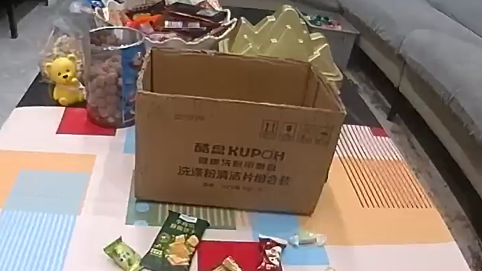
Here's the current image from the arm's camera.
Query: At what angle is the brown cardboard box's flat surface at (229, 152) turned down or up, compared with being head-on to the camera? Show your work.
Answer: Normal (right, down, forward): x=0.06, y=0.56, z=-0.83
Result: 36 degrees down.
